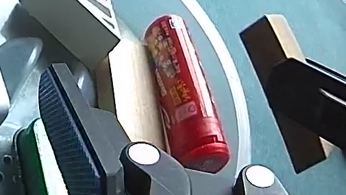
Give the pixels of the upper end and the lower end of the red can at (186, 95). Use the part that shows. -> (163, 15) and (203, 177)
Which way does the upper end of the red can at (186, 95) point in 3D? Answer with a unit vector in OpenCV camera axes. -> [-0.23, -0.85, 0.48]
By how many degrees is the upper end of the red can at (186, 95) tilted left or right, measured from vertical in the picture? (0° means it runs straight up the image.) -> Left by 14 deg
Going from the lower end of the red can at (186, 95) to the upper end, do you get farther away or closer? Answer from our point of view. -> Farther away
